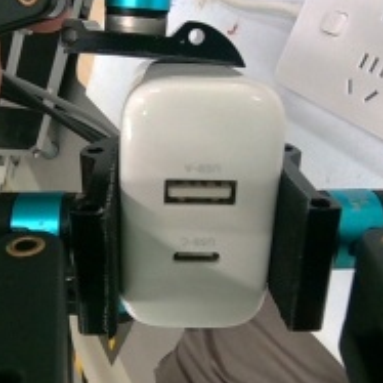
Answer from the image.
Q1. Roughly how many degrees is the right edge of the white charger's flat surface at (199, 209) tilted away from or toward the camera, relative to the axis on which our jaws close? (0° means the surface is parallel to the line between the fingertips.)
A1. 0°

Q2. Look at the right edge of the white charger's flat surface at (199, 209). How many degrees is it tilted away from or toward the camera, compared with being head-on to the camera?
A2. away from the camera by 7°

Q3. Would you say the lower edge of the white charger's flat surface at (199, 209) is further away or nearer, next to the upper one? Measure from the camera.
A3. further away

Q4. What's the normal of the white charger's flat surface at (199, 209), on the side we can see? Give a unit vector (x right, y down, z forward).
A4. x=0.10, y=0.32, z=-0.94

